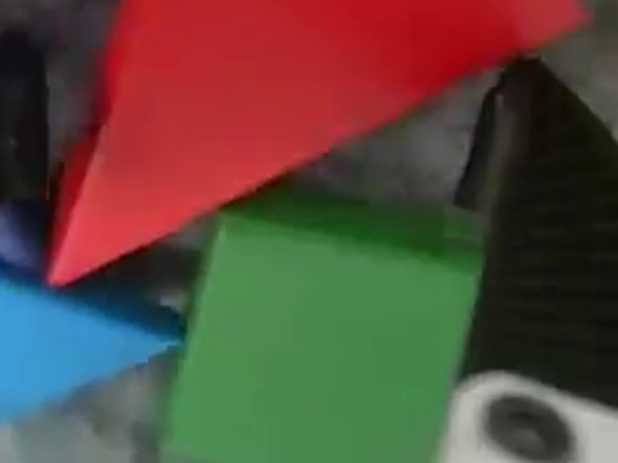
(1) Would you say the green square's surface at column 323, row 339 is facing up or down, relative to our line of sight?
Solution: Down.
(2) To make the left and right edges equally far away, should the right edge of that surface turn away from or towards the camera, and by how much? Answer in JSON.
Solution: {"turn": "towards", "degrees": 9}
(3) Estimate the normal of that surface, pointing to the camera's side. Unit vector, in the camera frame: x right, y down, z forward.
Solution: x=0.12, y=0.56, z=-0.82
